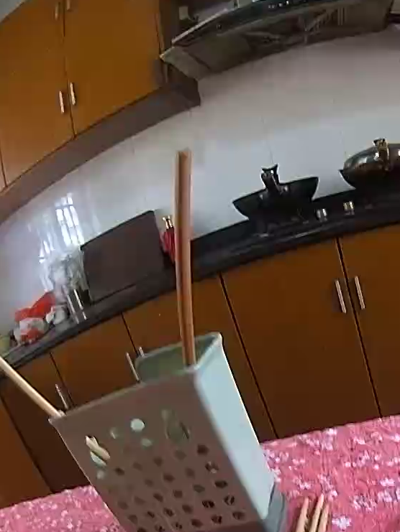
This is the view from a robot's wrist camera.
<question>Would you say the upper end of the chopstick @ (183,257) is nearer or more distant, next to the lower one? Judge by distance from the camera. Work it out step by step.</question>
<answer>Ends: upper (185,149); lower (190,366)
Axis, lower to upper (right, down, forward): [-0.05, -0.90, -0.43]
Result: nearer</answer>
